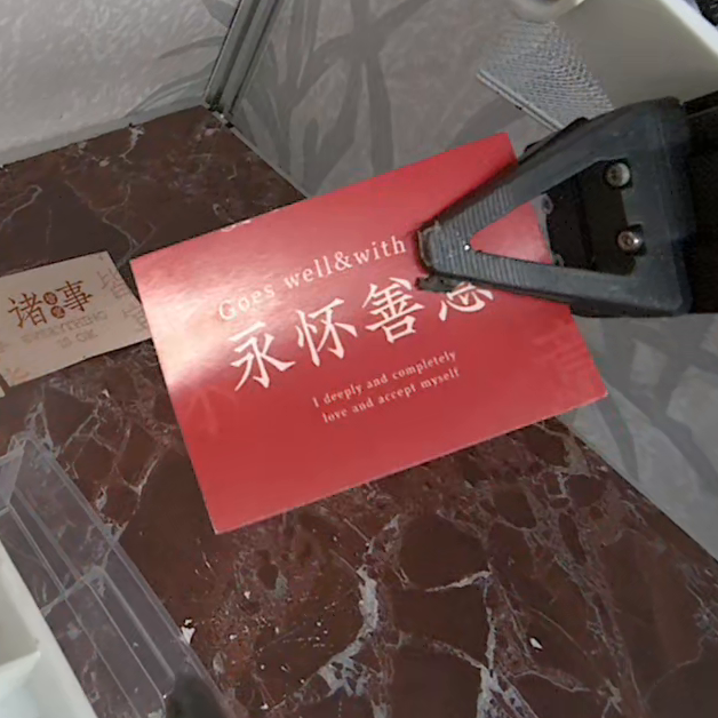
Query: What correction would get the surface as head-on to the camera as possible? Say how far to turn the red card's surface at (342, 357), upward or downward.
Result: Turn it down by 1 deg
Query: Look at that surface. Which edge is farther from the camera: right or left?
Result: Right
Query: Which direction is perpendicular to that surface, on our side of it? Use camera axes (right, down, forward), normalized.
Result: x=0.36, y=-0.01, z=-0.93
